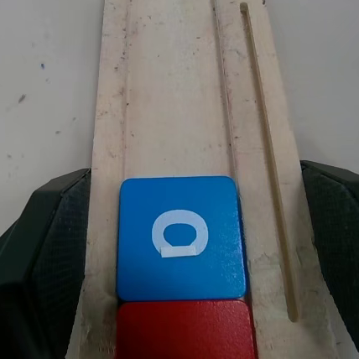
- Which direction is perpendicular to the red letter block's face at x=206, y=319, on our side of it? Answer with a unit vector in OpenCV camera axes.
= x=0.01, y=-0.32, z=-0.95
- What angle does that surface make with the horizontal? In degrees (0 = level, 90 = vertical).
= 2°
